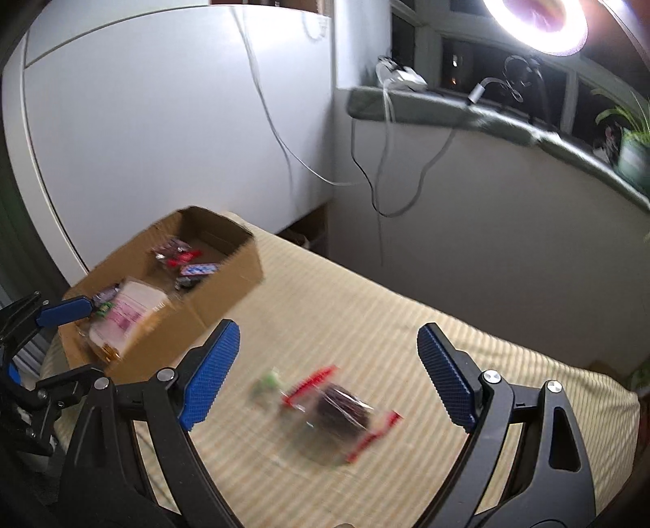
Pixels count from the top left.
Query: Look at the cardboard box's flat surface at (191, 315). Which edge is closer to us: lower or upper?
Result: upper
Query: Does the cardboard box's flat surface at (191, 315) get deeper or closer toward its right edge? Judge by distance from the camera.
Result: deeper
